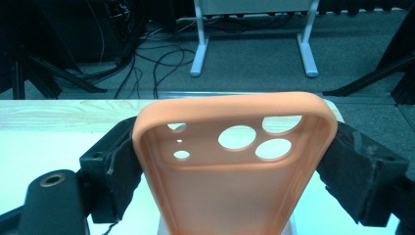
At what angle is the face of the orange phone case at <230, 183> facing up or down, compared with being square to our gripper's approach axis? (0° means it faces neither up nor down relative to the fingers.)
down by 17 degrees
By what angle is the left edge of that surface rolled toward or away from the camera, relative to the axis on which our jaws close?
0 degrees
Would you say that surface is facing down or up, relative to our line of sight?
down
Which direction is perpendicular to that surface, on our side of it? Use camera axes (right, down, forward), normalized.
[0.01, 0.58, -0.82]
